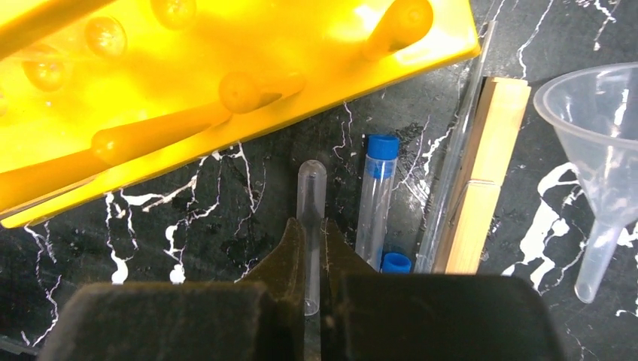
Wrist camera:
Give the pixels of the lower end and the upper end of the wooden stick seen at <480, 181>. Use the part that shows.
<449, 276> and <514, 79>

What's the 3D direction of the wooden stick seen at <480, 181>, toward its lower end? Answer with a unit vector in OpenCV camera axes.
x=-0.15, y=0.94, z=0.32

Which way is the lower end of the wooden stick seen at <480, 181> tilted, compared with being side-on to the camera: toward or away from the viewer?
away

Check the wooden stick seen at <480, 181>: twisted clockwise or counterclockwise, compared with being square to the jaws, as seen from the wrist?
CW

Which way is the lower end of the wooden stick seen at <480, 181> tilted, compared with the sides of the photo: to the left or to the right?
left

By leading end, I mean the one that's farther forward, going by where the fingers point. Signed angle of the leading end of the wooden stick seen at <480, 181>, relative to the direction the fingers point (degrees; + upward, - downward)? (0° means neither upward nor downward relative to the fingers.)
59

